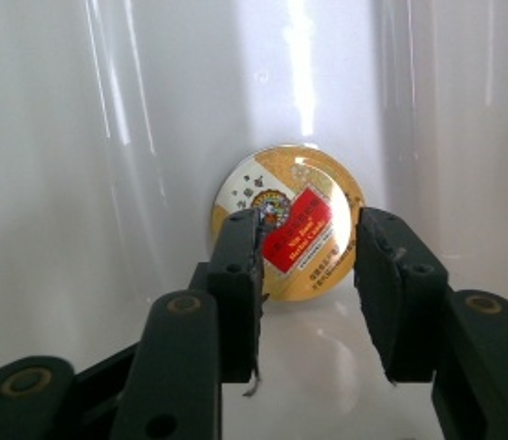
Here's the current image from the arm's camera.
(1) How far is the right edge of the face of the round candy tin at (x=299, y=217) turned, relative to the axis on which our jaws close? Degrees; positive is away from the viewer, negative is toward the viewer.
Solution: 5
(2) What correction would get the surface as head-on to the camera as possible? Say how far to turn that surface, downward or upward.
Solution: turn it 5° upward
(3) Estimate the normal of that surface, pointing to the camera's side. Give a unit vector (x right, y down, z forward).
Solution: (0.03, 0.10, -0.99)
